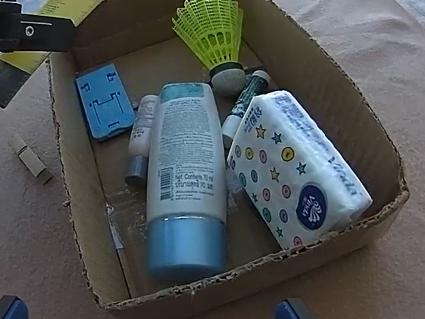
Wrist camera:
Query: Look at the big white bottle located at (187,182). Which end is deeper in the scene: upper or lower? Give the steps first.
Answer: Ends: lower (188,282); upper (183,83)
Axis, upper to lower (right, down, forward): x=0.06, y=0.81, z=-0.58
Result: Upper
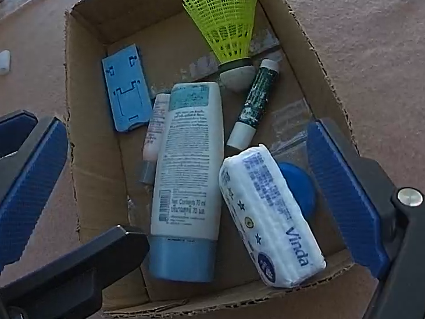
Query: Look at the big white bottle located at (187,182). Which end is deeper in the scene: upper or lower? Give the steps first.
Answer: Ends: lower (177,281); upper (197,81)
Axis, upper to lower (right, down, forward): x=-0.07, y=0.97, z=-0.24
Result: Upper
